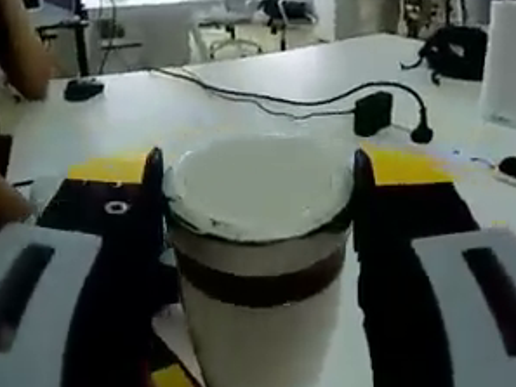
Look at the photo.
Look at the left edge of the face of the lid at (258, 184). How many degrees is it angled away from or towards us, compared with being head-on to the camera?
3° away from us

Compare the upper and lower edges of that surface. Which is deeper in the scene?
the upper edge

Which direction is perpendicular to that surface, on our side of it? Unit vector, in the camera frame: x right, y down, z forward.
[-0.03, -0.73, -0.68]

